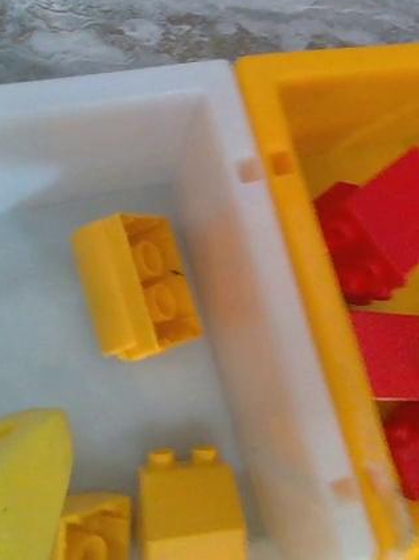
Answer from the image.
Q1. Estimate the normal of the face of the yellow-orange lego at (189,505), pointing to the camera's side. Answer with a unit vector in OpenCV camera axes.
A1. x=0.15, y=-0.83, z=-0.54

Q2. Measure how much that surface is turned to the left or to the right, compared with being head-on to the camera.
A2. to the right by 8°

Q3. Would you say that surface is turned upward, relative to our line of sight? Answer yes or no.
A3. yes

